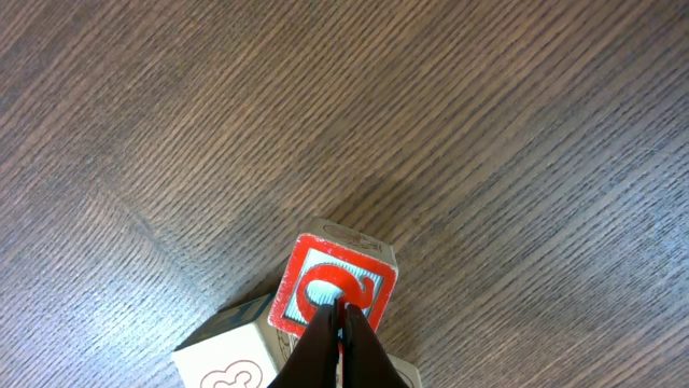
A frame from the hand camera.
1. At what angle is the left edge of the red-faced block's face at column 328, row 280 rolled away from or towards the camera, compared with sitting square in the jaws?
away by 1°
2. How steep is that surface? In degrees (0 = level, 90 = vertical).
4°
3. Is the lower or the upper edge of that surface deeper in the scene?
lower
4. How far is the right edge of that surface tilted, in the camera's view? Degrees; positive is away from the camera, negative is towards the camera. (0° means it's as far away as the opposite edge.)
-3
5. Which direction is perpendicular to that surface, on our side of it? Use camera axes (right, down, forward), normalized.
x=-0.01, y=0.07, z=-1.00
